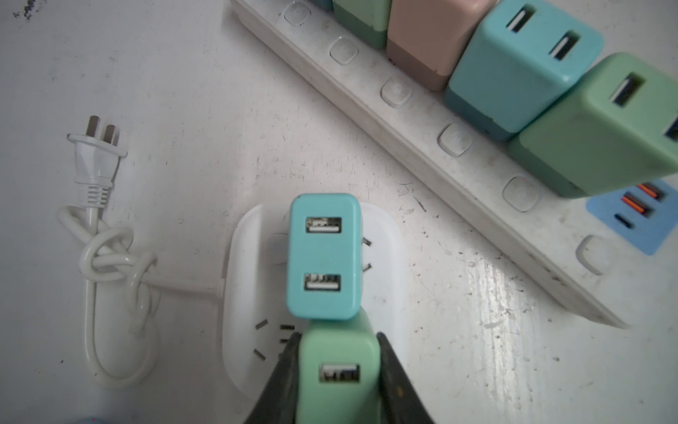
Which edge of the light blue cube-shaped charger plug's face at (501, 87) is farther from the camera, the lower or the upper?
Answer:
the lower edge
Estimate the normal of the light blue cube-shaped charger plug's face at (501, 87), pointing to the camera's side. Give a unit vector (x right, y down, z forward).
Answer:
(-0.69, 0.72, -0.10)
